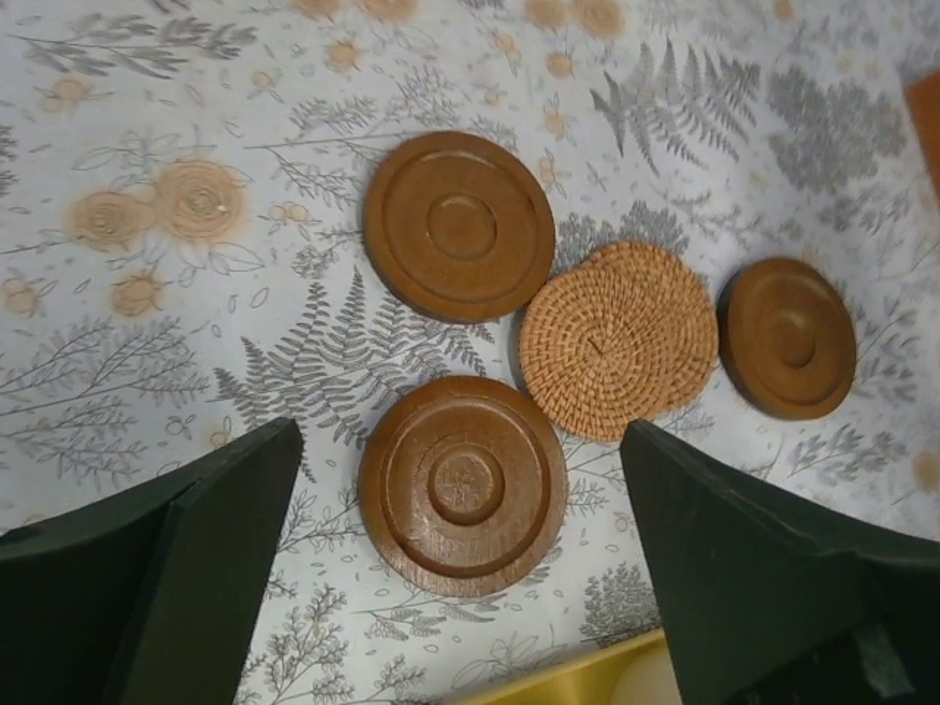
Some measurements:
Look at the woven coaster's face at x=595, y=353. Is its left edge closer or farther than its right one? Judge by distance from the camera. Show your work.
Normal (right, down, forward): x=0.29, y=-0.19, z=-0.94
Result: closer
